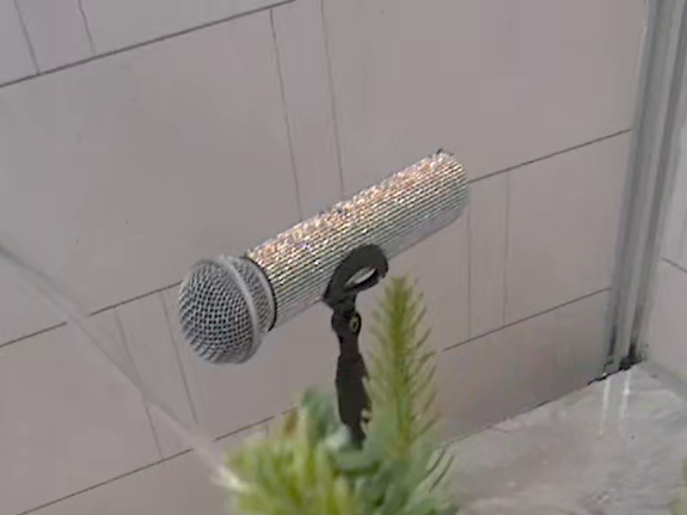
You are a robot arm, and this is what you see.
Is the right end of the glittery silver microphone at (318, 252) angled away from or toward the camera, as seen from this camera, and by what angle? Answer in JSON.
{"direction": "away", "degrees": 40}
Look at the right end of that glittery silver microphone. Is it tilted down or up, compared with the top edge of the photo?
Up.
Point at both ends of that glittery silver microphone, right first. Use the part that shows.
(463, 168) and (183, 332)
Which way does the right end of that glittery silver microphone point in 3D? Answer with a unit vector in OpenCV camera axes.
x=0.68, y=-0.33, z=0.65
